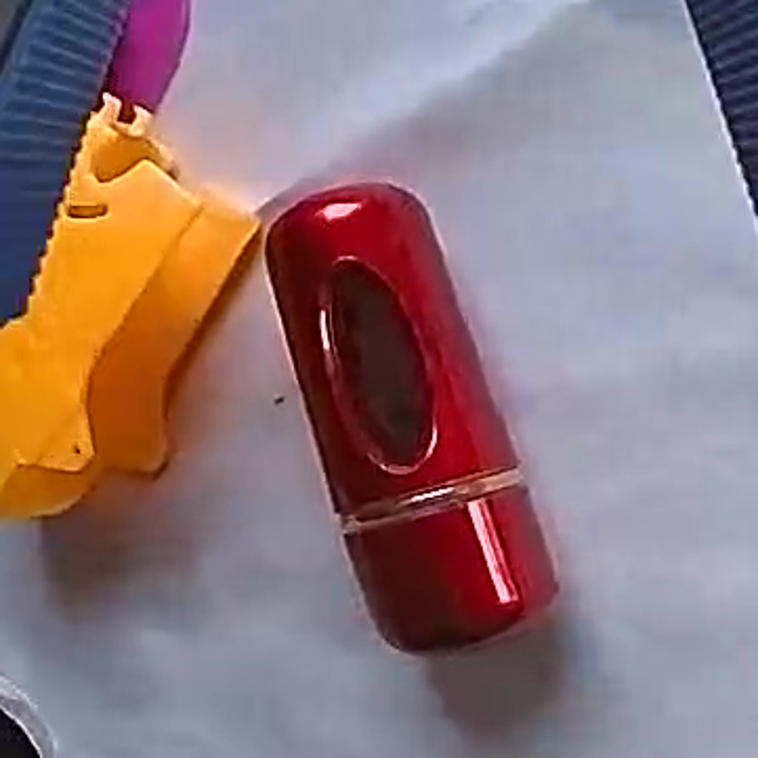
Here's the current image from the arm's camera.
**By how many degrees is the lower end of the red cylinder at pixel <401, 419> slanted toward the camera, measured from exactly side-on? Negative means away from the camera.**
3

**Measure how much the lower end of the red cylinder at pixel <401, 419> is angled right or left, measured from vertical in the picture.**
Right by 15 degrees.

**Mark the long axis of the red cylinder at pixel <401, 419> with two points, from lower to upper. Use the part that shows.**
<466, 646> and <341, 186>

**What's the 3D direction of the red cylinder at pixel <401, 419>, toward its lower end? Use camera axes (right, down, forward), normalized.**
[0.23, 0.97, -0.09]

